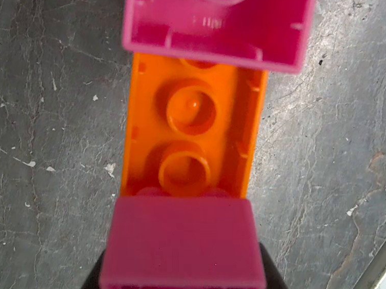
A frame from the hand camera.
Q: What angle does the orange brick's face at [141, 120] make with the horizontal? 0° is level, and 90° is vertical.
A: 2°
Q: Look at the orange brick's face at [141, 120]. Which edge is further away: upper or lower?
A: lower
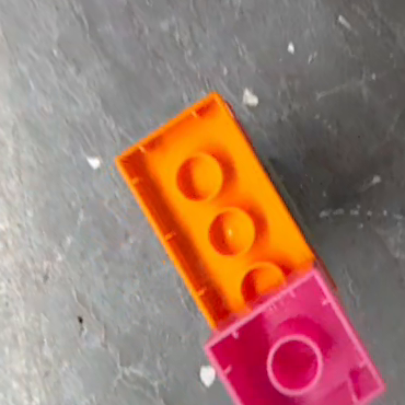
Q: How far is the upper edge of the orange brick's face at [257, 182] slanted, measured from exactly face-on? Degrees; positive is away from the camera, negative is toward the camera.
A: 2
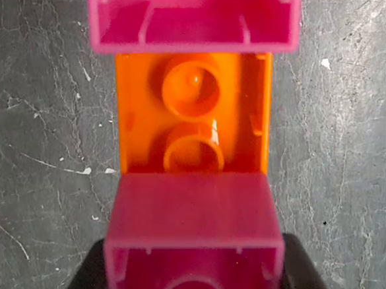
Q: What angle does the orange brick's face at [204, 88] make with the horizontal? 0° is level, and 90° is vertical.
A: 3°
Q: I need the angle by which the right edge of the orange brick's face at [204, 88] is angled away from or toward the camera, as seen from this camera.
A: 1° toward
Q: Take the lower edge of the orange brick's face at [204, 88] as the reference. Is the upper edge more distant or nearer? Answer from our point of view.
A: nearer
